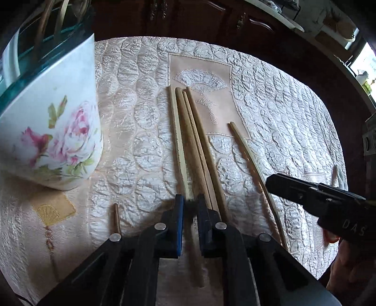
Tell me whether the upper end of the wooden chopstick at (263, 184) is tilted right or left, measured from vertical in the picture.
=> Left.
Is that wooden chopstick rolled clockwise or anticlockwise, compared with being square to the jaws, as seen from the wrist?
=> Anticlockwise.
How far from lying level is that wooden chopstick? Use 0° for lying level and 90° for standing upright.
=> 3 degrees.
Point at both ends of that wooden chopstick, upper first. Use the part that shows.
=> (230, 122) and (286, 250)
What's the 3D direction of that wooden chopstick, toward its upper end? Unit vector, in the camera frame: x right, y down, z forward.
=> (-0.34, -0.84, 0.42)
